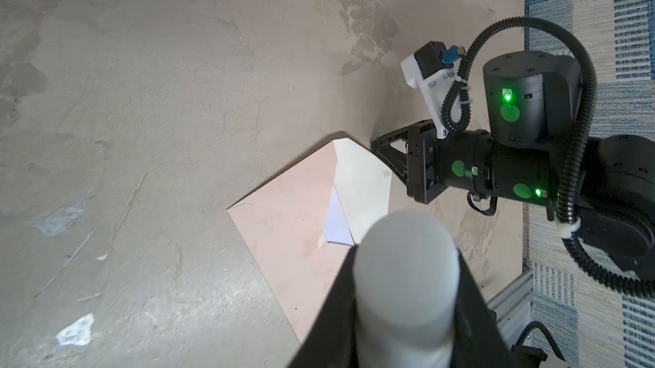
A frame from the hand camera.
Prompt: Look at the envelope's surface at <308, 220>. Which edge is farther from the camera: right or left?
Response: right

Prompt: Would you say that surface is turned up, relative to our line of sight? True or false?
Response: false

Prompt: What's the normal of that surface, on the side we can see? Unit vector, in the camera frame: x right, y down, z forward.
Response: (0.52, 0.16, -0.84)

